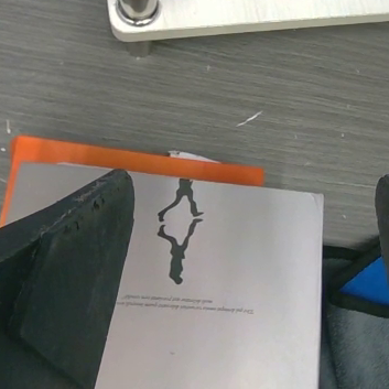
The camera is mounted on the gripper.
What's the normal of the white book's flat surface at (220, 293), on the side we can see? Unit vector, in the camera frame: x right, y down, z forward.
x=0.08, y=-0.12, z=-0.99

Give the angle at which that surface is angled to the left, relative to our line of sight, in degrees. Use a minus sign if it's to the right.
-8

